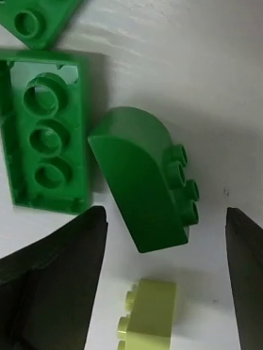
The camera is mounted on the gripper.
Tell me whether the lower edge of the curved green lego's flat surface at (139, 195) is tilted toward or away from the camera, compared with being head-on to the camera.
away from the camera
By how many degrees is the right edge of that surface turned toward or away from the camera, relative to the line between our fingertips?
7° toward the camera
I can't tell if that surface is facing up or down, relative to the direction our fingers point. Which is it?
up
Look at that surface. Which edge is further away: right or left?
the left edge
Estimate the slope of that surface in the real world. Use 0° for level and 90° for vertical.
6°
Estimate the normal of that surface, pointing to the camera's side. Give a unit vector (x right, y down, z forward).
[-0.24, 0.53, -0.81]
